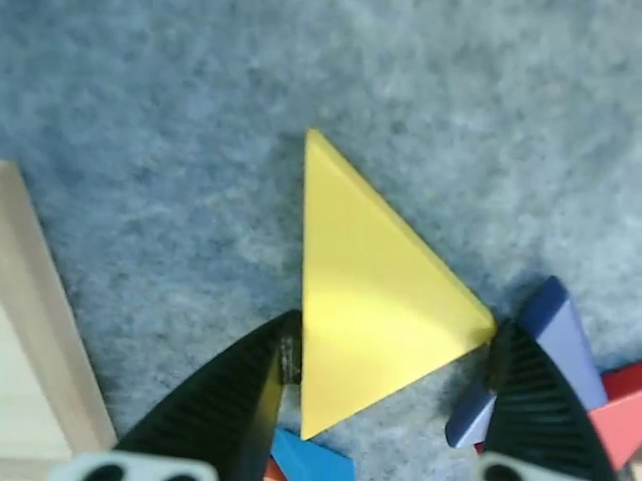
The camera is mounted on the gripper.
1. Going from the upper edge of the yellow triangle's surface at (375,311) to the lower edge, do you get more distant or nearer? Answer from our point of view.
More distant
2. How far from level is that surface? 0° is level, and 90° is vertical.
4°
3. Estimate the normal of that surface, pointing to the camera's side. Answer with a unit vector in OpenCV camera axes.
(0.01, 0.50, -0.87)
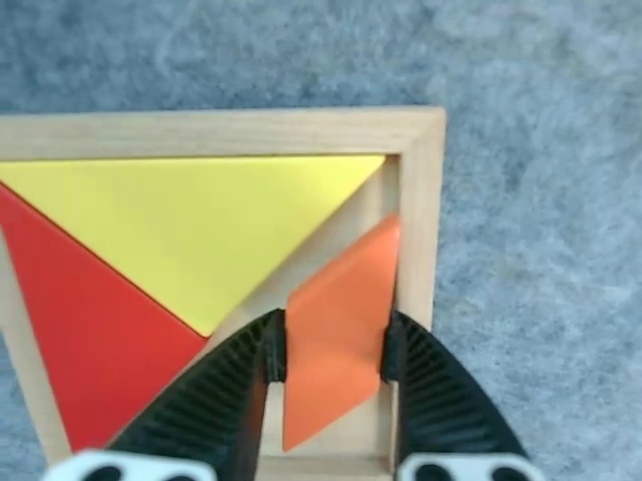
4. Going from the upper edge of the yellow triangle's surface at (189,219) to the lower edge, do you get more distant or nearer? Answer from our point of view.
More distant
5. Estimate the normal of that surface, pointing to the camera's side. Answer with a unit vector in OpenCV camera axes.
(-0.04, 0.39, -0.92)
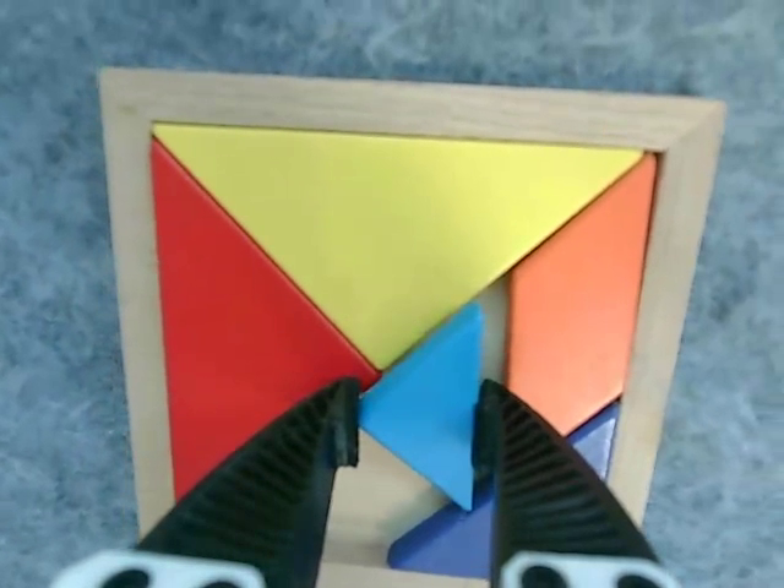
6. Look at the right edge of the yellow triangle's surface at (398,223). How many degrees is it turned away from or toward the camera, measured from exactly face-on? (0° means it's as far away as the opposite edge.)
Toward the camera by 5°
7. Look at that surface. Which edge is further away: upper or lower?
The lower edge
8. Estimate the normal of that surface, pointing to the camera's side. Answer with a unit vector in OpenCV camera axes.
(-0.09, 0.29, -0.95)
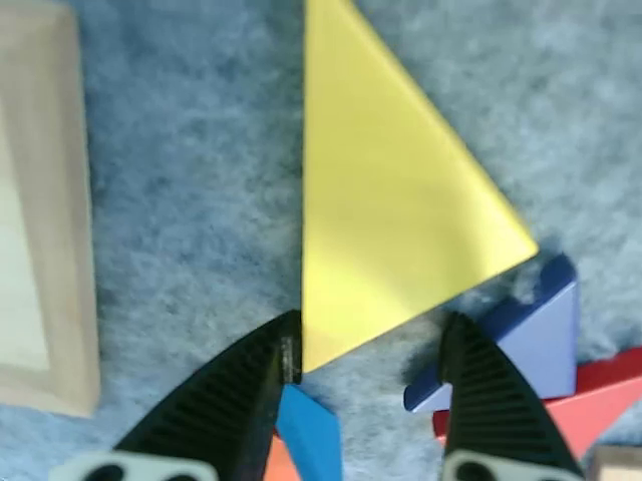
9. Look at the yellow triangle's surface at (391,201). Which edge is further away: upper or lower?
The lower edge
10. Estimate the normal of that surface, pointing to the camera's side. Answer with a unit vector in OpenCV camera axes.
(-0.13, 0.58, -0.80)
